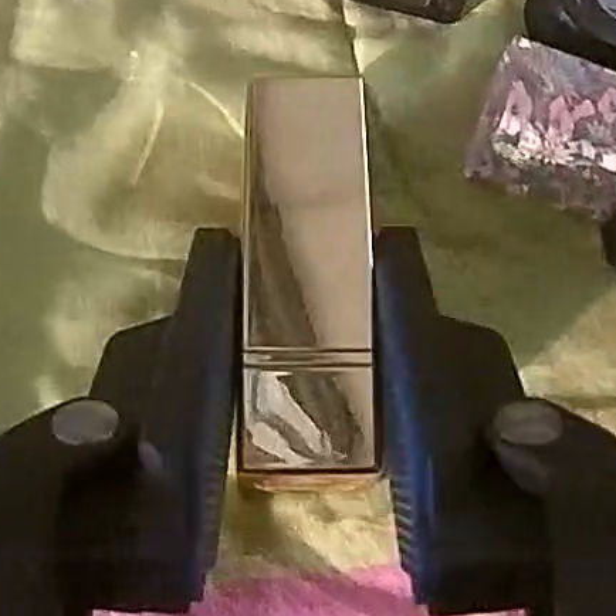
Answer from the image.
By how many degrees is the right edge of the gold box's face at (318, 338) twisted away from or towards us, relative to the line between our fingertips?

1 degree away

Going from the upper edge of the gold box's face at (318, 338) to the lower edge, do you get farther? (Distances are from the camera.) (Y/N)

N

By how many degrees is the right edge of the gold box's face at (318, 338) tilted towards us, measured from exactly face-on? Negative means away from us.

-3

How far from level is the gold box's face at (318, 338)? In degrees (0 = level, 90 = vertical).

12 degrees

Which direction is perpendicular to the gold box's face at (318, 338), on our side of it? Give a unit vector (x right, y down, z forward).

[0.04, -0.23, -0.97]

